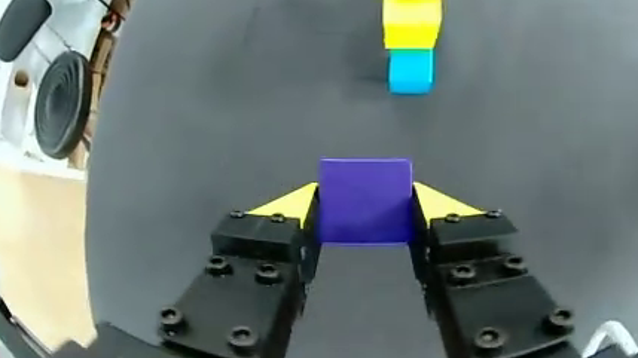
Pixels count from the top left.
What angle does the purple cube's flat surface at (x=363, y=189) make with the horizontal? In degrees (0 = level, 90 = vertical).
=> 18°
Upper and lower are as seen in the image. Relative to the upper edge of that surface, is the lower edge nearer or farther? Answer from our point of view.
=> nearer
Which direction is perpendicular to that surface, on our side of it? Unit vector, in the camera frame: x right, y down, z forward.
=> x=-0.13, y=-0.29, z=-0.95
